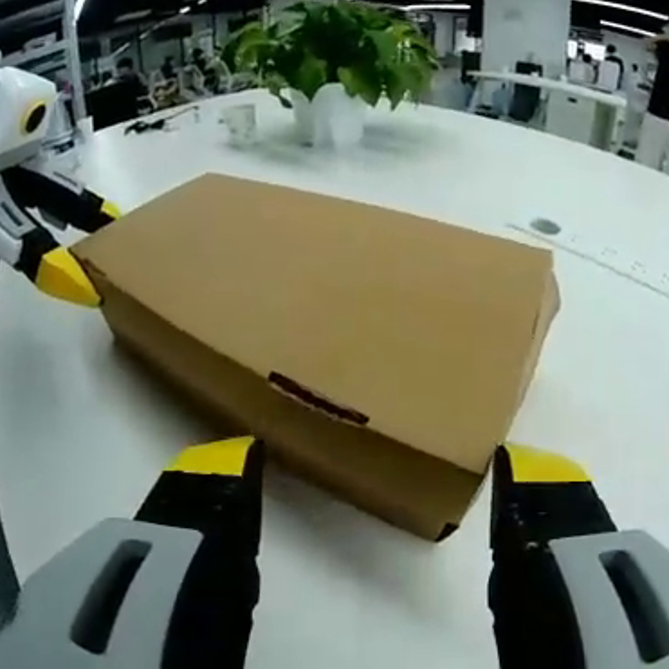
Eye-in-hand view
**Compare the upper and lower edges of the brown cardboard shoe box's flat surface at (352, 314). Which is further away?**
Upper.

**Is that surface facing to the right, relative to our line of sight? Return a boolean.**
False

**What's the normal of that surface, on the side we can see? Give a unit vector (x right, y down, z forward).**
(-0.13, -0.71, -0.69)

